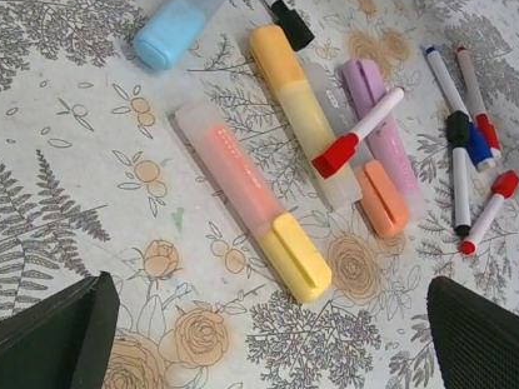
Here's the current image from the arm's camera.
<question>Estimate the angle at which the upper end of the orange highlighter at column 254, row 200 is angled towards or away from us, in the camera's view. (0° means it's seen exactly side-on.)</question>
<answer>Away from us by 5°</answer>
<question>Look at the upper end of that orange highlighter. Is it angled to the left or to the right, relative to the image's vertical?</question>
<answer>To the left</answer>
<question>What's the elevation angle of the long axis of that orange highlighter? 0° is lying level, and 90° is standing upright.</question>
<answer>3°</answer>
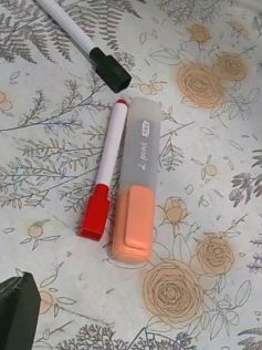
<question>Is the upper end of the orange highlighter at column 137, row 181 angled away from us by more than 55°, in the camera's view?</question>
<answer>Nope</answer>
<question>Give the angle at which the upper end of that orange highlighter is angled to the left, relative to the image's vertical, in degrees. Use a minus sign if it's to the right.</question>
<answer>-6</answer>
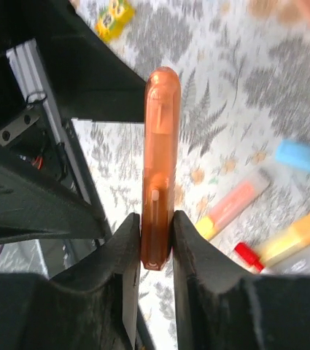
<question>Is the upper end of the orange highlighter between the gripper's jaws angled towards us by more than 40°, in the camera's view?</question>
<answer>Nope</answer>
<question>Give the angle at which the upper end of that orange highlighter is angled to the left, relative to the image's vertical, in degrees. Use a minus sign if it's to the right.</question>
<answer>-3</answer>
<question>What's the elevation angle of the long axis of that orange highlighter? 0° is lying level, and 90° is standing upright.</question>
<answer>23°</answer>
